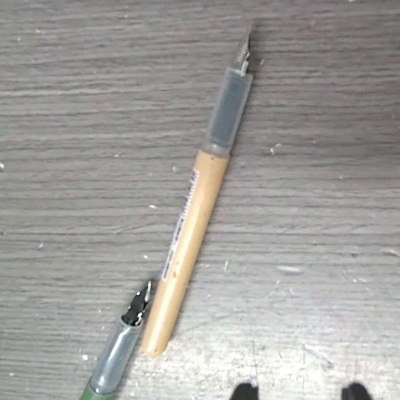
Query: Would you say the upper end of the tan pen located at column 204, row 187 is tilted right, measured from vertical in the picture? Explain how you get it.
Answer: Ends: upper column 251, row 34; lower column 151, row 356
Result: Yes.
